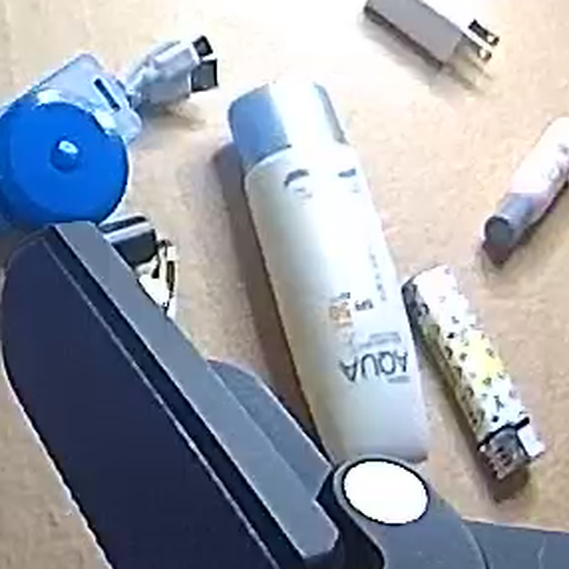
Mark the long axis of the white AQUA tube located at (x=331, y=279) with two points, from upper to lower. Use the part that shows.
(x=260, y=83) and (x=388, y=477)
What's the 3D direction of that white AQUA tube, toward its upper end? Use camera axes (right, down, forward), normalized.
(-0.32, -0.87, 0.37)
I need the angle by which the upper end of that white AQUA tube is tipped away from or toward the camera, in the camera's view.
away by 22°
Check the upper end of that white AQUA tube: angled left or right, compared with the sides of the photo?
left
